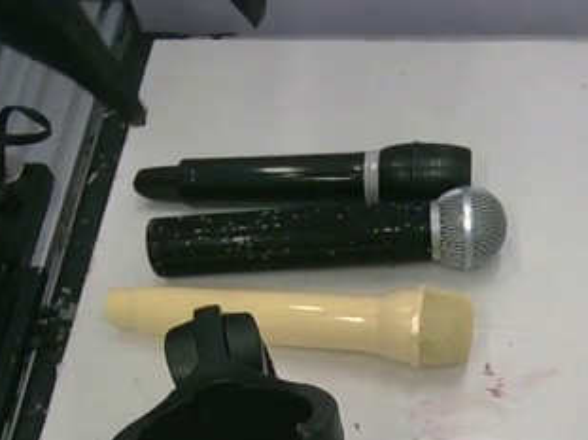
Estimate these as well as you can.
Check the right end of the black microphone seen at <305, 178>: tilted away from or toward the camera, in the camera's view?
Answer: Toward.
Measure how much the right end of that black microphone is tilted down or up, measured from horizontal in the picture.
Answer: Up by 3 degrees.
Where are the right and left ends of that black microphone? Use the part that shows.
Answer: <471, 170> and <134, 188>
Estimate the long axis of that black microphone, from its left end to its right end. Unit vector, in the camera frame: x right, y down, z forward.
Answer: [0.97, -0.05, -0.24]
